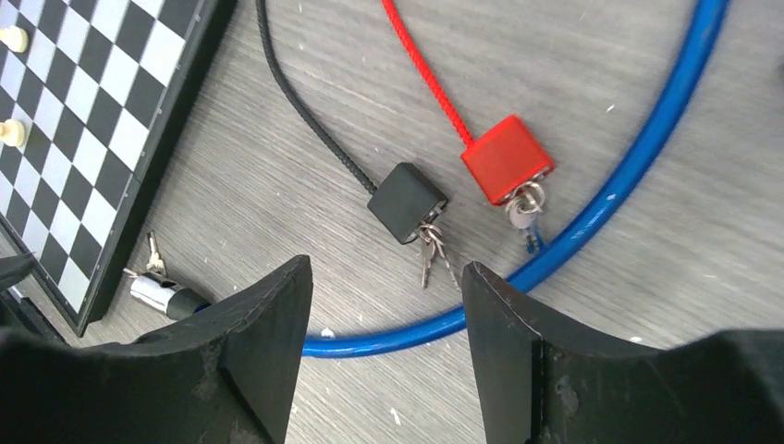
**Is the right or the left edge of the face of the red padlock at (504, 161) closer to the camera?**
right

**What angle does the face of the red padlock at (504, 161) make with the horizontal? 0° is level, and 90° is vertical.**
3 degrees

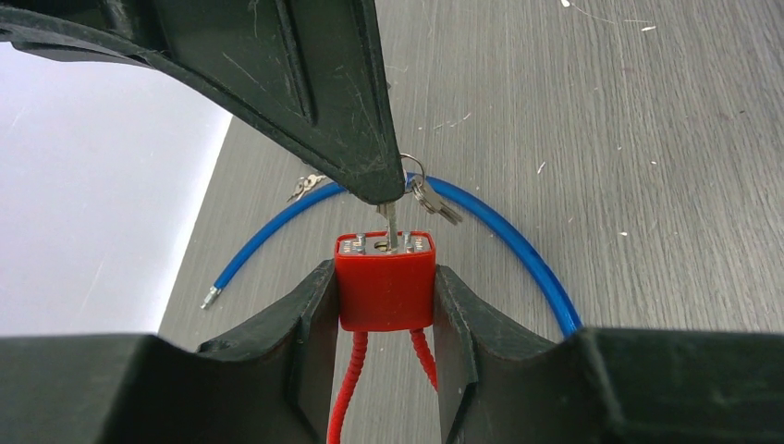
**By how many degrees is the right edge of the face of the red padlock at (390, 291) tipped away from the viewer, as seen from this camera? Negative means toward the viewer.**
3

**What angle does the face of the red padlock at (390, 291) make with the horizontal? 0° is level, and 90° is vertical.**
59 degrees

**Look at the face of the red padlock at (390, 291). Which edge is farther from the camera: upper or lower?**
lower

